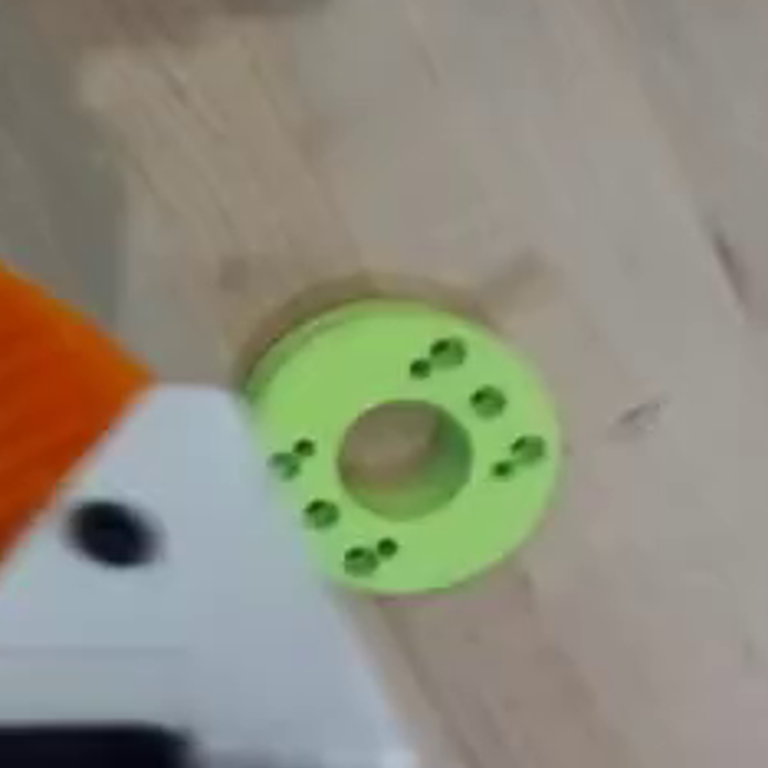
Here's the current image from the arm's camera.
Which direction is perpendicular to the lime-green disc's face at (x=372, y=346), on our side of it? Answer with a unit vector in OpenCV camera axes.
x=0.32, y=0.36, z=-0.88

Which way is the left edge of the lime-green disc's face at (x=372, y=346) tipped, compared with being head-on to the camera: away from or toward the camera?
Toward

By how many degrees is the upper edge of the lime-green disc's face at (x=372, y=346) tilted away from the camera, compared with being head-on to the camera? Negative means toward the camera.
-20

